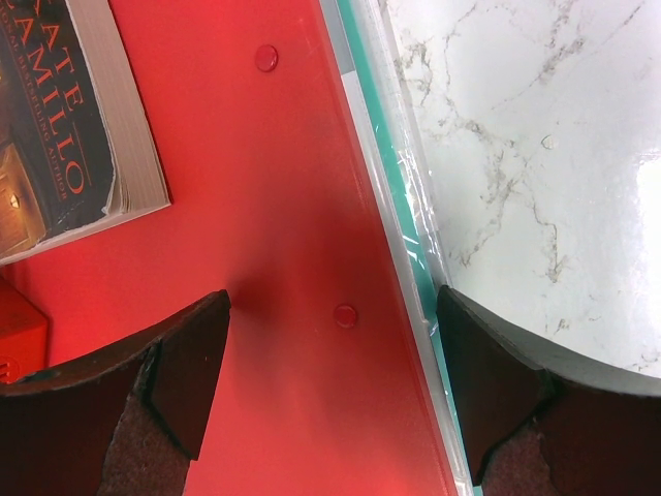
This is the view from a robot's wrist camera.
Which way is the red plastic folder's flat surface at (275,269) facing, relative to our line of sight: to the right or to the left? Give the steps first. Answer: Normal (right, down, forward): x=-0.33, y=0.18, z=-0.93
Result: left
